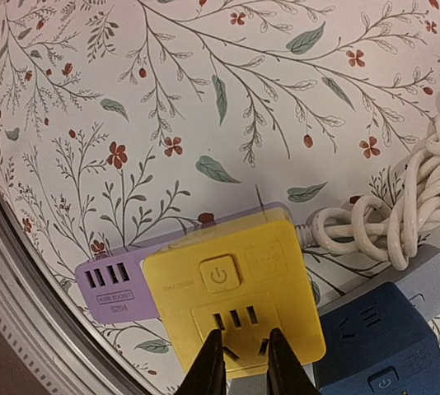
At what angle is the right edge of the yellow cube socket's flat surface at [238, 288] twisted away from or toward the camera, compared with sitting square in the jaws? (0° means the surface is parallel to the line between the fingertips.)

toward by 4°

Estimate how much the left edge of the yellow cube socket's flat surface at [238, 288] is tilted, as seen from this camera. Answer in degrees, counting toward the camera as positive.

-5

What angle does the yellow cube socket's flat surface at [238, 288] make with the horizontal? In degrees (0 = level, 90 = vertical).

5°

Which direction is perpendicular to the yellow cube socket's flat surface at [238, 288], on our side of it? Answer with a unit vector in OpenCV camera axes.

x=-0.15, y=0.03, z=-0.99

